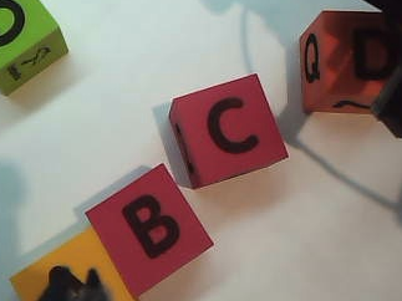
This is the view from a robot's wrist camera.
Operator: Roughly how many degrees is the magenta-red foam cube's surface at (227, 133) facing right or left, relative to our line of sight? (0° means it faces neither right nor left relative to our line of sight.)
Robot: 8° right
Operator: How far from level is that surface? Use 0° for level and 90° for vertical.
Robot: 1°
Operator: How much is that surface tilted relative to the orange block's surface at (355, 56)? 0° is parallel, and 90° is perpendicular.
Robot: 1°
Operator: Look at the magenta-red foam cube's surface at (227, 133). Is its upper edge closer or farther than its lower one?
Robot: farther
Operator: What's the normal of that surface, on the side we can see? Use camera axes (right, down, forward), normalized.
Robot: (0.09, -0.12, -0.99)
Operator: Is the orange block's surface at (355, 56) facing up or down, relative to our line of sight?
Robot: up
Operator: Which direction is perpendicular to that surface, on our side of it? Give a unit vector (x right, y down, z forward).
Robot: (0.06, -0.12, -0.99)
